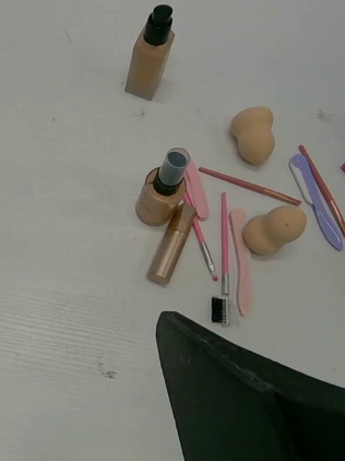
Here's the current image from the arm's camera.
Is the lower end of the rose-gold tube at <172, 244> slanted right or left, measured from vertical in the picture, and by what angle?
Left by 22°
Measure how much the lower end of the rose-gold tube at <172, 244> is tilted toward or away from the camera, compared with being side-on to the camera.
Toward the camera by 23°
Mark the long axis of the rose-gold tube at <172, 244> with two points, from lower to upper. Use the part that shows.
<156, 282> and <188, 204>
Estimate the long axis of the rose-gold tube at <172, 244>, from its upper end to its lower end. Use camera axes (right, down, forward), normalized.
[-0.33, 0.85, -0.41]
